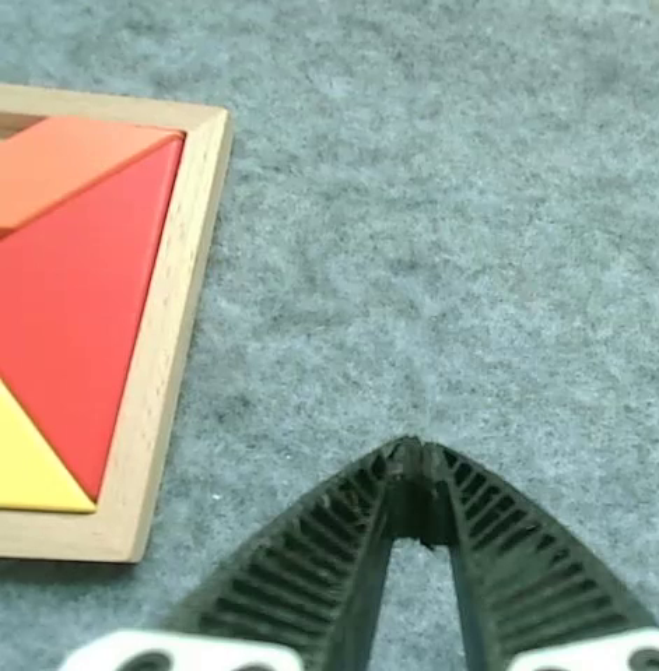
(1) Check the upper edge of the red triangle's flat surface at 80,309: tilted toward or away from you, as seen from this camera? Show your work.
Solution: Normal (right, down, forward): (-0.06, -0.34, -0.94)
Result: Away
